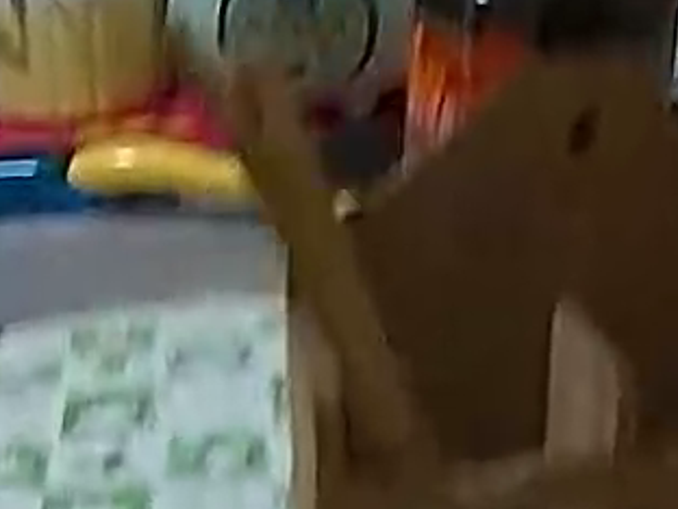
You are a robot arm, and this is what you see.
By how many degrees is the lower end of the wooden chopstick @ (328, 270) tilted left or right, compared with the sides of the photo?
right by 24°

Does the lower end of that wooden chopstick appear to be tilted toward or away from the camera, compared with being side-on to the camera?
away

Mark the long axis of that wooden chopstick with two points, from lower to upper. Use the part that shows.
(416, 472) and (241, 70)

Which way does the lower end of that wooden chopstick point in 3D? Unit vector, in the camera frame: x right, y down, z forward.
(0.33, 0.78, 0.53)

